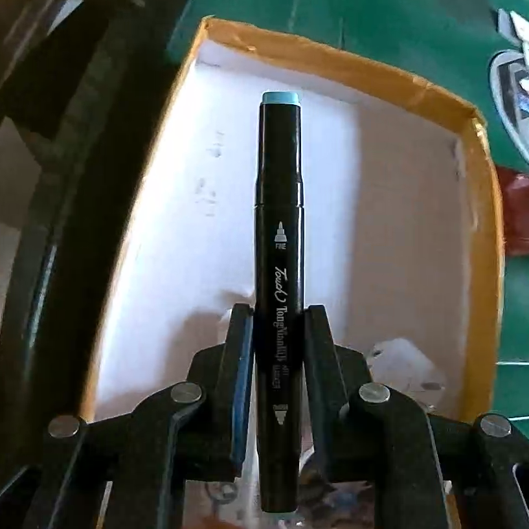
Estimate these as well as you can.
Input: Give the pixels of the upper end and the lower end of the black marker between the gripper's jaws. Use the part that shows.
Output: (x=279, y=92) and (x=278, y=512)
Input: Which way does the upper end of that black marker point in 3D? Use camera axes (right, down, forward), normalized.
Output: (0.01, -1.00, 0.08)
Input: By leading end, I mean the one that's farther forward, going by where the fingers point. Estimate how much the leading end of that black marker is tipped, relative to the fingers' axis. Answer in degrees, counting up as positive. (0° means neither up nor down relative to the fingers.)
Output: 65
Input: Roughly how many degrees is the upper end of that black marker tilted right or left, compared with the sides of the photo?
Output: 0°.
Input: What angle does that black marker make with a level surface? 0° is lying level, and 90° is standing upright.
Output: 8°.
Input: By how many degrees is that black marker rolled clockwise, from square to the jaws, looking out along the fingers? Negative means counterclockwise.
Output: 0
